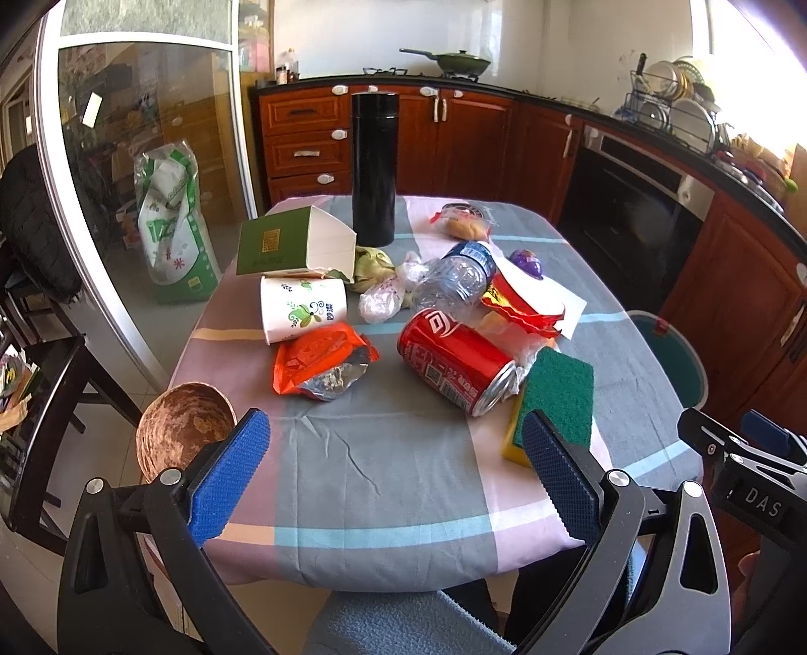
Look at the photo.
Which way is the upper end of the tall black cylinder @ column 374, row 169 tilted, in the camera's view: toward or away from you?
toward
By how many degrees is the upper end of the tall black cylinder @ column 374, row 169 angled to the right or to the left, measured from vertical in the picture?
0°
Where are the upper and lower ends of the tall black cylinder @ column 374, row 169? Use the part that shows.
column 375, row 92 and column 374, row 247
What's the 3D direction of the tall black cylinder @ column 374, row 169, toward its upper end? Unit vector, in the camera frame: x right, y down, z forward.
x=0.05, y=-0.72, z=-0.70
